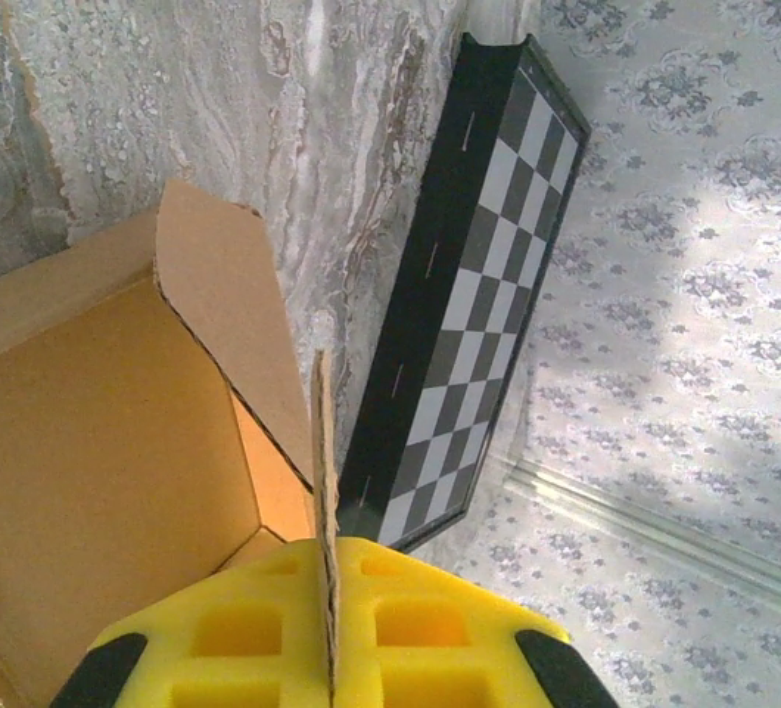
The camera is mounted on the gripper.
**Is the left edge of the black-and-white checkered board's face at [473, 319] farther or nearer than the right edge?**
Nearer

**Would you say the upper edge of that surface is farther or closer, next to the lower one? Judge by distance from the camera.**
Closer

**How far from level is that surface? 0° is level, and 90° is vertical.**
0 deg

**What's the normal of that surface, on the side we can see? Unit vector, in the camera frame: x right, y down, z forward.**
x=0.84, y=0.31, z=-0.45

